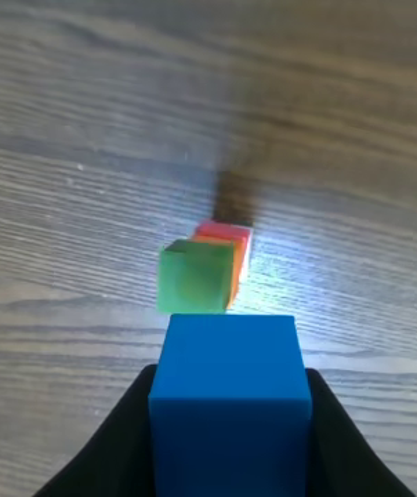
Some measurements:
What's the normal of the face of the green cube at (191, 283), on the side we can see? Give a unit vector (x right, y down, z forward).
(-0.17, 0.08, -0.98)
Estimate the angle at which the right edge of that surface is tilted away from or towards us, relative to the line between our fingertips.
6 degrees towards
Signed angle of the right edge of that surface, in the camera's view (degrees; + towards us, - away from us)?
12
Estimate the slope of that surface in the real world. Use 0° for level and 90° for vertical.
5 degrees
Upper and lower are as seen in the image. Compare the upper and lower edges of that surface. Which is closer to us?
upper
